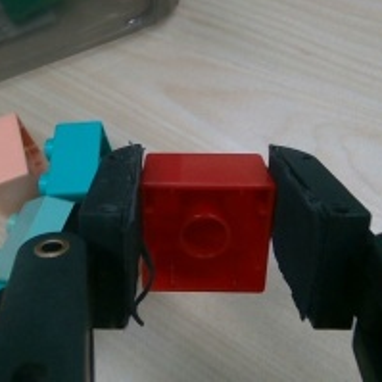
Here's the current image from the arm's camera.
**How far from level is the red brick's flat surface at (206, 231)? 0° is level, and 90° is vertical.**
48 degrees

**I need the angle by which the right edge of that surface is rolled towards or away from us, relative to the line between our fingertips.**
towards by 2 degrees

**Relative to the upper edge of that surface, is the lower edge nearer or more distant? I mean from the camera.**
more distant

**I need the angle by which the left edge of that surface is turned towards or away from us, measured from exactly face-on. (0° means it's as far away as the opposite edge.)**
towards by 3 degrees

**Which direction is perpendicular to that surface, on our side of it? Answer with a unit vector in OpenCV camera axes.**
(0.02, 0.38, -0.93)

